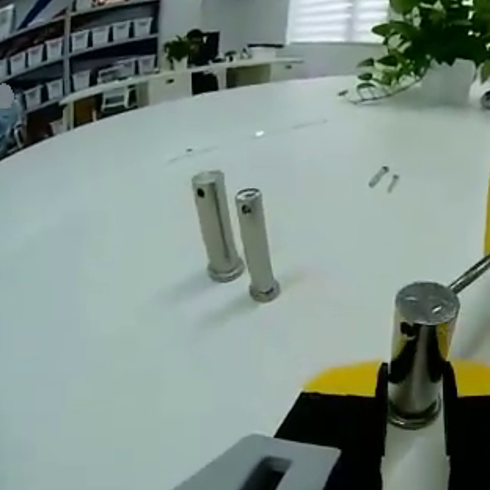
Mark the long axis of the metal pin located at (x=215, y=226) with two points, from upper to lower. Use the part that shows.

(x=206, y=171) and (x=228, y=281)

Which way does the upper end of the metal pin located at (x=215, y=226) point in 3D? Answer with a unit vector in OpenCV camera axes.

x=-0.16, y=-0.82, z=-0.55

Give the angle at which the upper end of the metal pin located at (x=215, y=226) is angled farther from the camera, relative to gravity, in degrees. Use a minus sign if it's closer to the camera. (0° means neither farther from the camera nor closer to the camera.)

-1

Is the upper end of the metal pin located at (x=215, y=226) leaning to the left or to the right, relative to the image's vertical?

Left

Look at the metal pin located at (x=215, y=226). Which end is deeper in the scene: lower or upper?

The lower end

